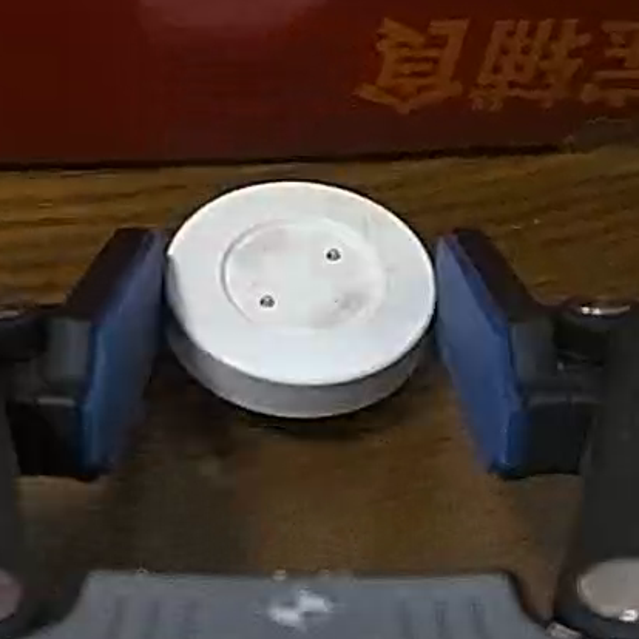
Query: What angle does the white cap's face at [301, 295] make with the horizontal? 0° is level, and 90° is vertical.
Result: 5°
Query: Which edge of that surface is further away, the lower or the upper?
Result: upper
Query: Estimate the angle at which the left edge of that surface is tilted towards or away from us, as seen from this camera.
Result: towards by 6°
